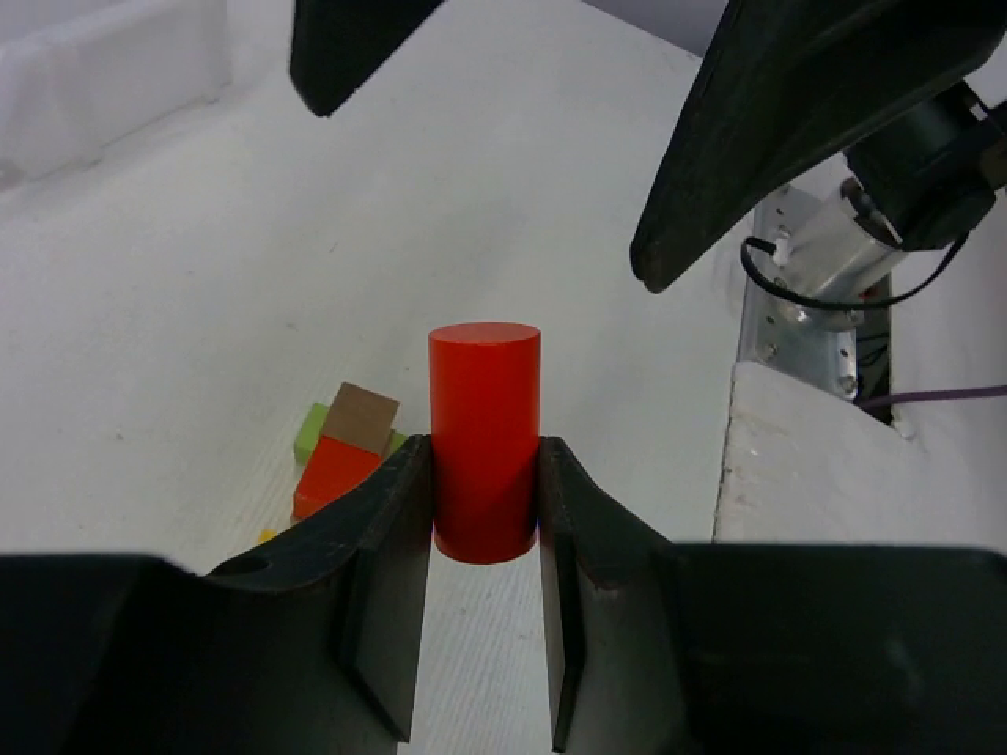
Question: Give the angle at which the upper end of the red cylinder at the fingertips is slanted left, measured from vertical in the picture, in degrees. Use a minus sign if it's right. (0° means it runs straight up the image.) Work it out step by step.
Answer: Ends: upper (480, 323); lower (488, 562)
Result: 2

